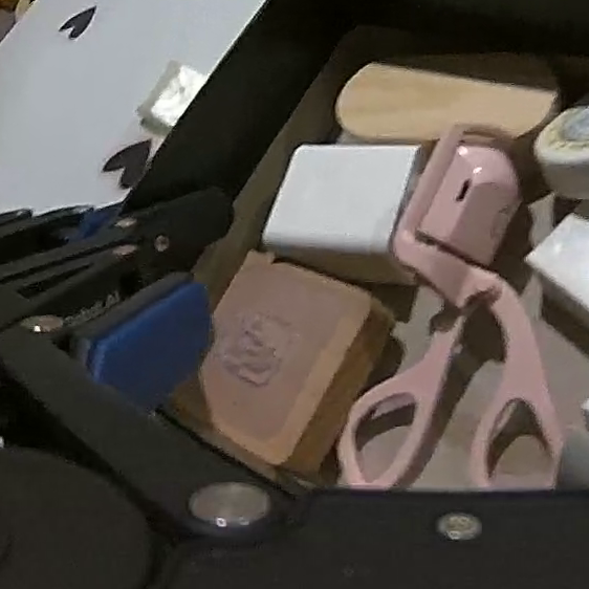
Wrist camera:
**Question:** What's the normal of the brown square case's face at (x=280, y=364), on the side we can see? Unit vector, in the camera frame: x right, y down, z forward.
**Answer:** x=-0.46, y=-0.49, z=-0.74

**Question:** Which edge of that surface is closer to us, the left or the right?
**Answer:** Right

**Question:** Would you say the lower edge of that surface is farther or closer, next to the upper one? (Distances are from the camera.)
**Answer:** Closer

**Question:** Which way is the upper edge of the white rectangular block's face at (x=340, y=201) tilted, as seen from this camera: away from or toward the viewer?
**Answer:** Away

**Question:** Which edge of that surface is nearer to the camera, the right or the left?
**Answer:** Right

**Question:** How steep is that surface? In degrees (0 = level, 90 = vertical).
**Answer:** 1 deg

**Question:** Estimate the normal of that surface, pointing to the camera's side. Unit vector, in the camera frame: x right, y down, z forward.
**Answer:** x=-0.48, y=-0.43, z=-0.76

